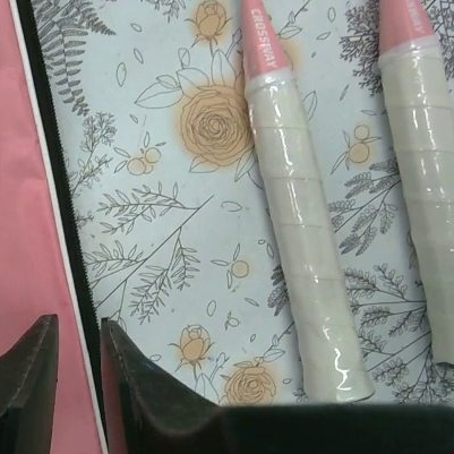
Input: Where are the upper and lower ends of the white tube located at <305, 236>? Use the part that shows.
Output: <269, 73> and <340, 402>
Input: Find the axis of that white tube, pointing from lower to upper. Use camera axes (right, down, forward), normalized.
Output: (-0.22, -0.98, 0.03)
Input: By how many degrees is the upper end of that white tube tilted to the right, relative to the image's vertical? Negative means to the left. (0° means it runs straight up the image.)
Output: -12
